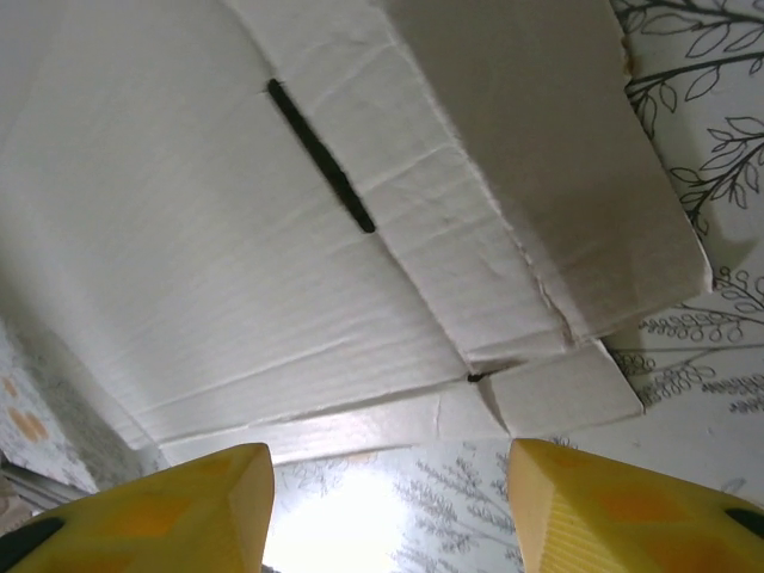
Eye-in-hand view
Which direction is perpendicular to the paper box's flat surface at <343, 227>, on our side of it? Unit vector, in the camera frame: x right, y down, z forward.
x=-0.50, y=0.43, z=-0.75
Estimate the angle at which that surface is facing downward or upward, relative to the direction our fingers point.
4° down
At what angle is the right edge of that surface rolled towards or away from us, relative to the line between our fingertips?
30° towards
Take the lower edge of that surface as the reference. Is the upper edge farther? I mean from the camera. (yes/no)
no
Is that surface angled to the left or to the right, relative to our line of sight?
left
